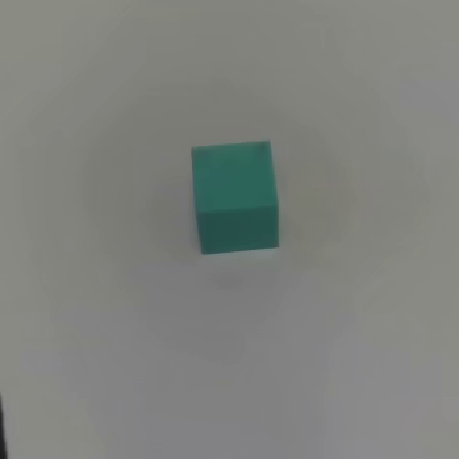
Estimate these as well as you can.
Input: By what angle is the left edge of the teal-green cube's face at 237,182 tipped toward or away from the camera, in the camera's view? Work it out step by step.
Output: Normal (right, down, forward): (-0.07, -0.52, -0.85)
Result: Away by 4°
